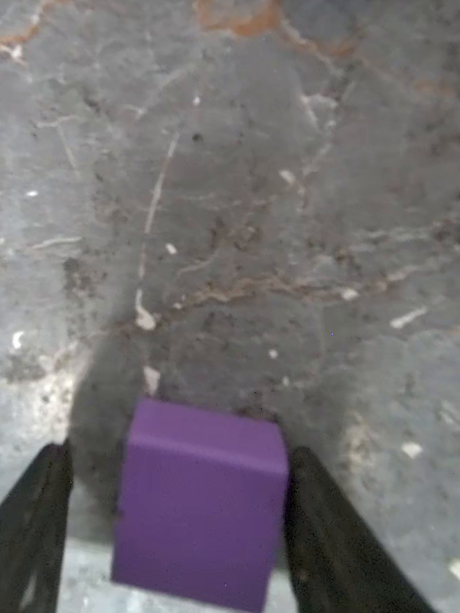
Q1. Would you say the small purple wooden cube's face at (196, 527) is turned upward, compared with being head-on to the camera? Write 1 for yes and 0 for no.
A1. 0

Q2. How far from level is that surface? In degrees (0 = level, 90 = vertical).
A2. 2°

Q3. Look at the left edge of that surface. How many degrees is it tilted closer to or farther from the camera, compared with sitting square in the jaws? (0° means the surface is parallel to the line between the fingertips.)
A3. 6° farther

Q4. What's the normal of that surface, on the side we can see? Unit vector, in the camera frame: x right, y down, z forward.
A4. [0.01, 0.27, -0.96]

